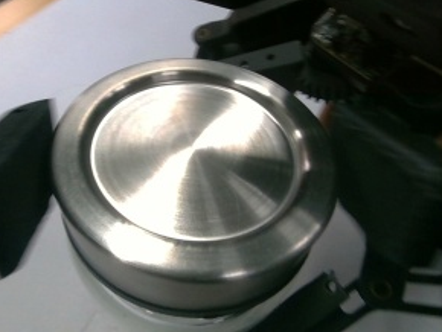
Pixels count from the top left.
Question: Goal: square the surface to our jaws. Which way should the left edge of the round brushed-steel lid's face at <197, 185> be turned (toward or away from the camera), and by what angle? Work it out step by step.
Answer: Normal (right, down, forward): [0.12, -0.50, -0.86]
Line between the fingertips: [0.99, 0.00, 0.15]
Result: 0°

